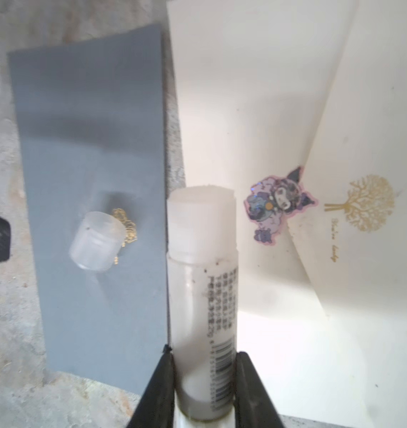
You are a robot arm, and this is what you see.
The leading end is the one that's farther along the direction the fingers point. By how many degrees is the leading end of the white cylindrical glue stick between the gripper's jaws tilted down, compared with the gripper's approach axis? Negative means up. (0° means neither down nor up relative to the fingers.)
-74
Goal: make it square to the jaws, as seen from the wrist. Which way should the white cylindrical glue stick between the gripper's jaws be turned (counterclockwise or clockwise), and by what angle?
Turn it 2° clockwise
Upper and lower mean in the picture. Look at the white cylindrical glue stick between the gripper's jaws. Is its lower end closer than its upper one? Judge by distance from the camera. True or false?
False
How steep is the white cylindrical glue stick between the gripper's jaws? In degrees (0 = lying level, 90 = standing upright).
0°
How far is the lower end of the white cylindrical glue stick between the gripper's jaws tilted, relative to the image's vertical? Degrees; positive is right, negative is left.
2
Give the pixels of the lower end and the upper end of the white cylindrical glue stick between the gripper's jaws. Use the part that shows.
(206, 420) and (200, 186)
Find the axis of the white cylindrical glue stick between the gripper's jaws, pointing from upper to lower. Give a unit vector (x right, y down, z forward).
x=0.03, y=0.99, z=0.13
